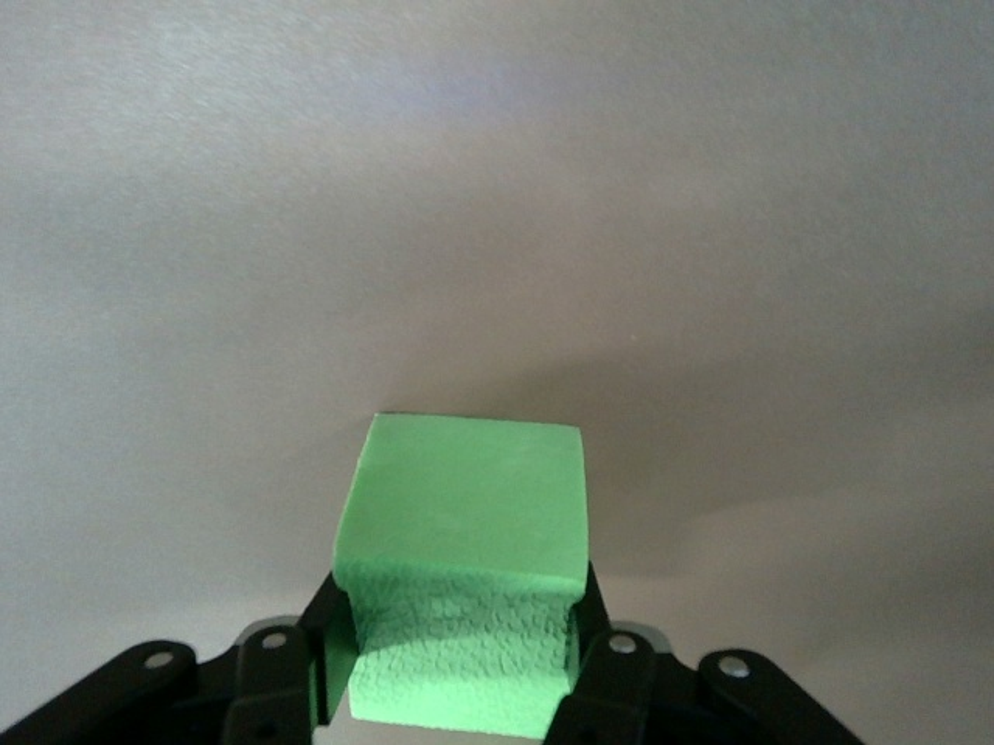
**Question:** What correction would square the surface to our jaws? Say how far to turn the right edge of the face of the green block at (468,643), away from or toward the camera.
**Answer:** Turn it away from the camera by 5°

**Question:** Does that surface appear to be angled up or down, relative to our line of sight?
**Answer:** Down

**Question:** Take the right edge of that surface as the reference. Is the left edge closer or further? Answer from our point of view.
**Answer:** Further

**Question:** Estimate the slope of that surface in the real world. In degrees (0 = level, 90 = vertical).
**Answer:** 6°

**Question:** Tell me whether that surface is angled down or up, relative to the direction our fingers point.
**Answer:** Down

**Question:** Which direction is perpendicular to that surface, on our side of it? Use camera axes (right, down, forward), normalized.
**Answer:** (-0.09, 0.39, -0.92)

